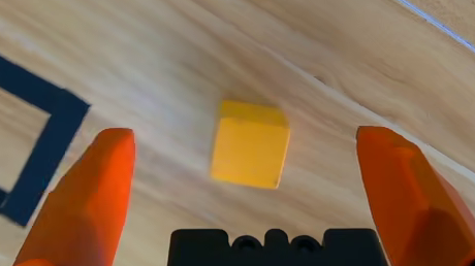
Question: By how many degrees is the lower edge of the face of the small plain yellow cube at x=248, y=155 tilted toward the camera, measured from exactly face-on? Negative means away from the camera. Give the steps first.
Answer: Normal (right, down, forward): x=0.03, y=0.31, z=-0.95
Result: -21

